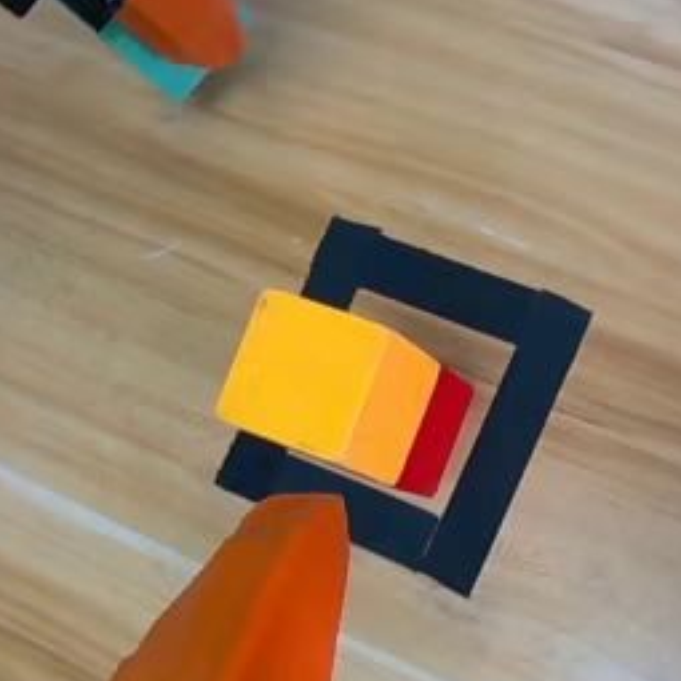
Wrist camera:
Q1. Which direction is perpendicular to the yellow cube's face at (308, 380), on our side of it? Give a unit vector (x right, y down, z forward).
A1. x=-0.42, y=-0.26, z=-0.87

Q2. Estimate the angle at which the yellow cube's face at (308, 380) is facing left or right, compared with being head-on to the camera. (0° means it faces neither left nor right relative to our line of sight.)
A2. 27° left

